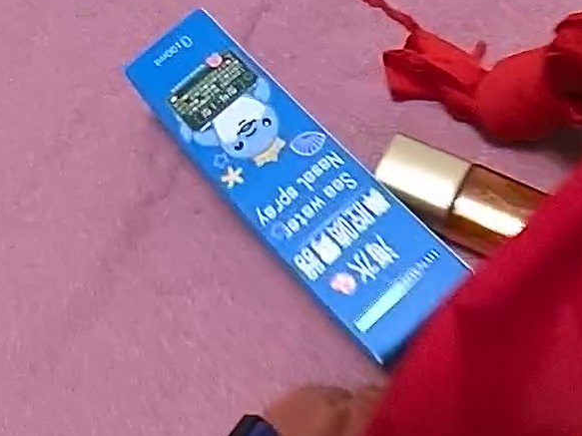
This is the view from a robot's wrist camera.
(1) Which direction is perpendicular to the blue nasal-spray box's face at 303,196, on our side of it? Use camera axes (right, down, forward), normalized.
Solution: (-0.22, -0.34, -0.91)
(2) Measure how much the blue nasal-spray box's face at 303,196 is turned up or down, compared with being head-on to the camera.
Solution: Up by 23 degrees.
